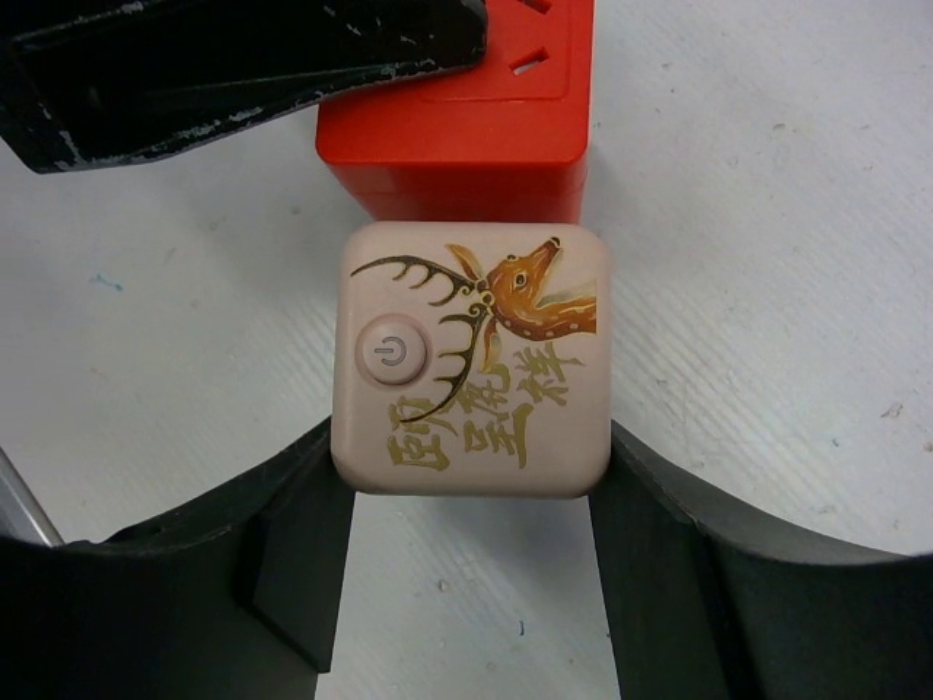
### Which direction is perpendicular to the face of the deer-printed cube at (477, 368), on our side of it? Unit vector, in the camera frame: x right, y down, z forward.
(-0.04, -0.13, -0.99)

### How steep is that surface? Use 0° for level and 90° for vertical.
10 degrees

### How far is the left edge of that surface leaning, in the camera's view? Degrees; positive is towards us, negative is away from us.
-1

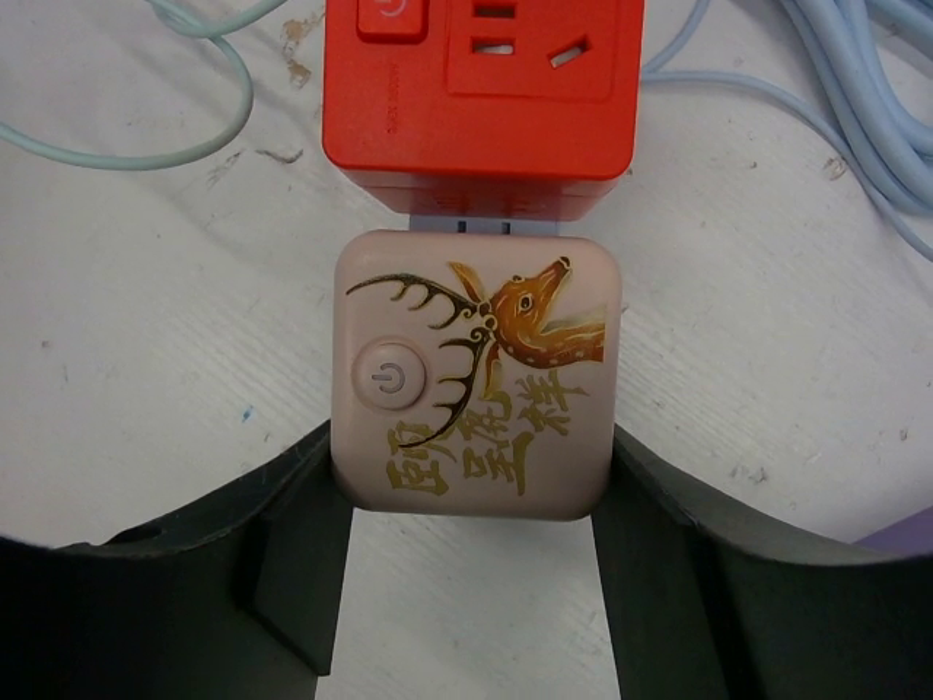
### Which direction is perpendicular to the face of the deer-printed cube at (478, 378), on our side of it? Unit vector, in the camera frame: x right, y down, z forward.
(-0.07, 0.08, -0.99)

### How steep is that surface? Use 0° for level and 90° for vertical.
1 degree

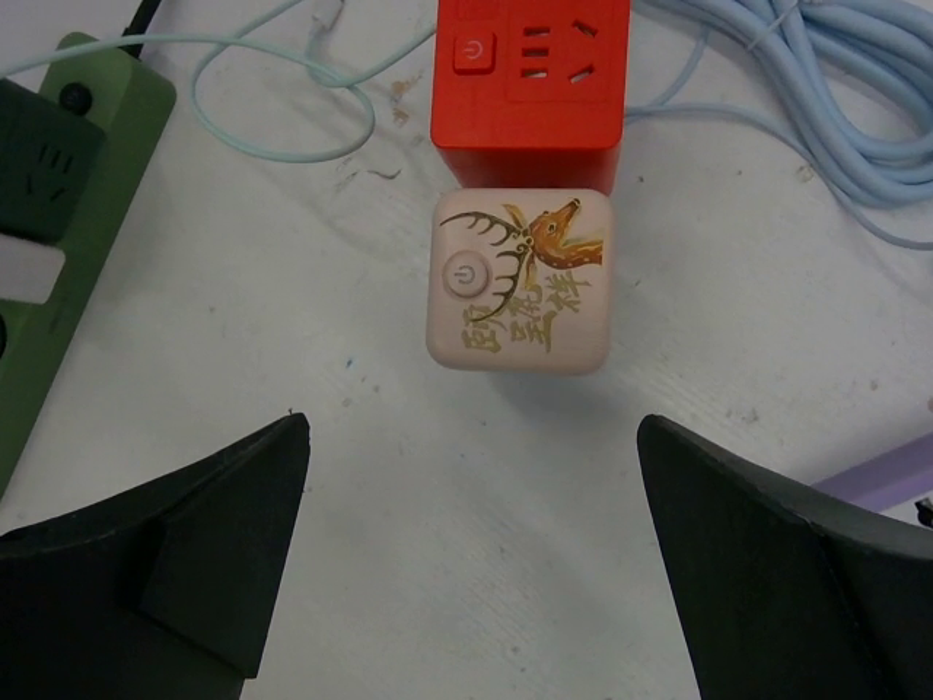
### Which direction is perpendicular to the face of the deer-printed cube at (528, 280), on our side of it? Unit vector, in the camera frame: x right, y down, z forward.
(-0.19, -0.02, -0.98)

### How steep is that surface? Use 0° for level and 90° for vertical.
1 degree

